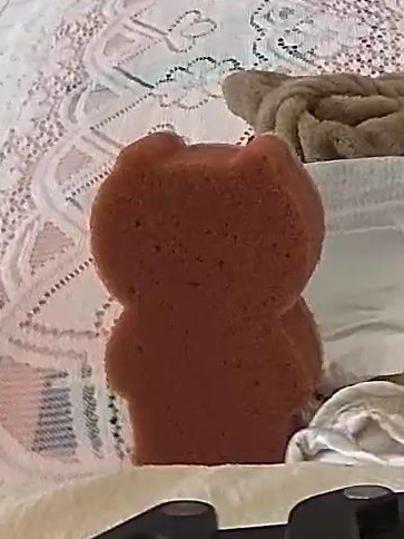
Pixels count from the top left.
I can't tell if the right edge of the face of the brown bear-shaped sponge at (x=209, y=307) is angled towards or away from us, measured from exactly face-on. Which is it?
Towards us
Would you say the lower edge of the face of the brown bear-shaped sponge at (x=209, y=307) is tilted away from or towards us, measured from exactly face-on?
Away from us
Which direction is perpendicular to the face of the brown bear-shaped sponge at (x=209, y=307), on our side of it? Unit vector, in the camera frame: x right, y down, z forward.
[-0.19, 0.32, -0.93]
